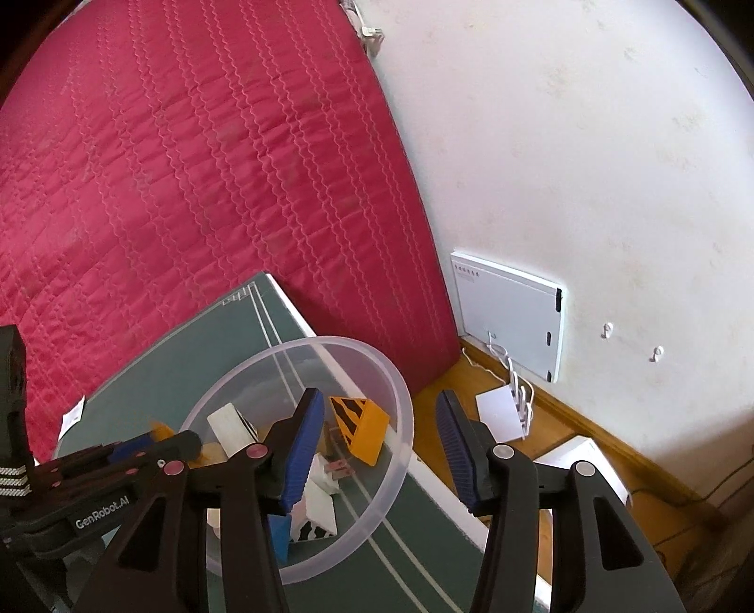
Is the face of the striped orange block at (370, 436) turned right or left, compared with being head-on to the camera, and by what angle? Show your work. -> Normal (right, down, forward): [0.71, -0.22, -0.67]
Result: 44° right.
